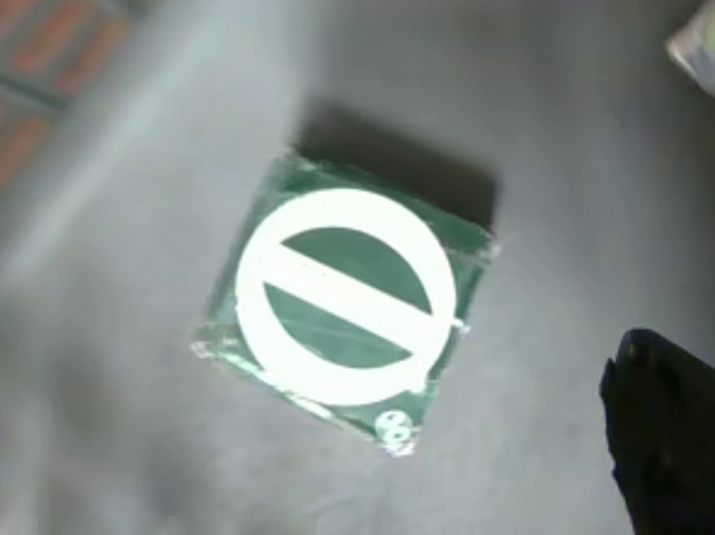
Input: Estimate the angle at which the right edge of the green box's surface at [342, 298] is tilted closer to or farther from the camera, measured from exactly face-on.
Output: 4 degrees closer to the camera.
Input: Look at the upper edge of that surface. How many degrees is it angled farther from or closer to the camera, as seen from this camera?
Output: 7 degrees closer to the camera.
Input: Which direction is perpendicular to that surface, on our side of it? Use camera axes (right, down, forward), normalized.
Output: (-0.04, 0.08, -1.00)
